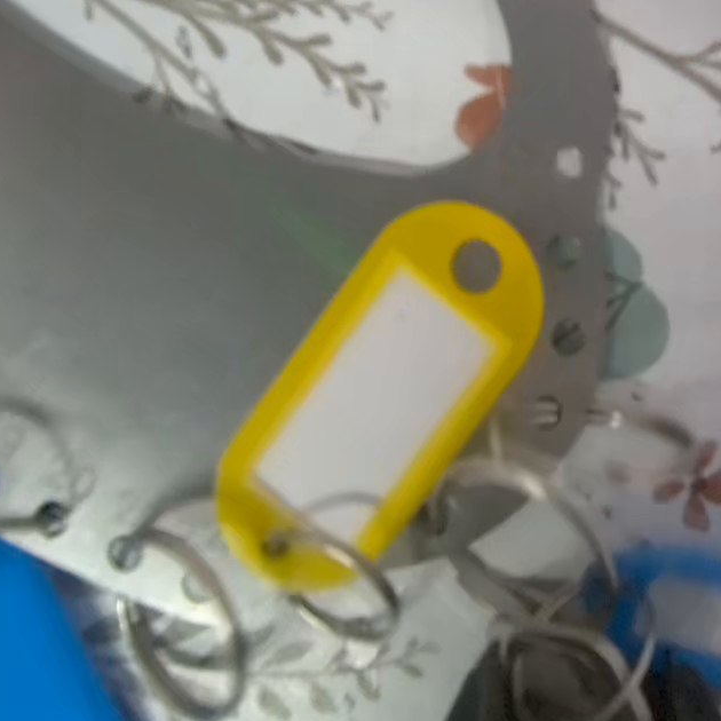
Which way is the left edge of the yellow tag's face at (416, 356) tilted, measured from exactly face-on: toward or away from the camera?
Away
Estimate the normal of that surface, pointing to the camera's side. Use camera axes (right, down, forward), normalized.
x=-0.26, y=0.13, z=-0.96
